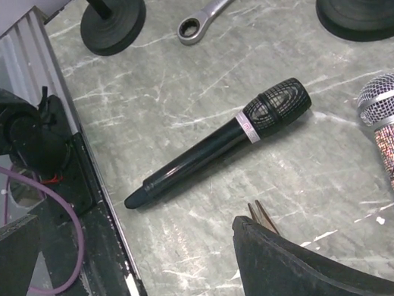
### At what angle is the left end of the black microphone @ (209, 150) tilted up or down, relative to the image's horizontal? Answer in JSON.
{"direction": "down", "degrees": 31}

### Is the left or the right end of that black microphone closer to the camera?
The right end.

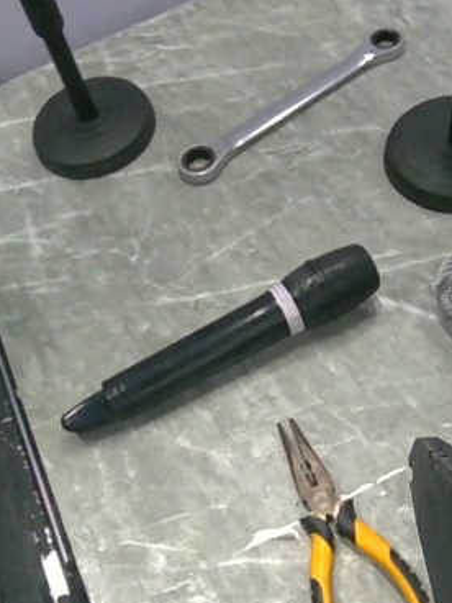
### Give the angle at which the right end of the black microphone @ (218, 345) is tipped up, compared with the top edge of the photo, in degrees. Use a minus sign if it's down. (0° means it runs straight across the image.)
28

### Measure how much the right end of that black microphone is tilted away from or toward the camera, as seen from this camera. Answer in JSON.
{"direction": "none", "degrees": 0}

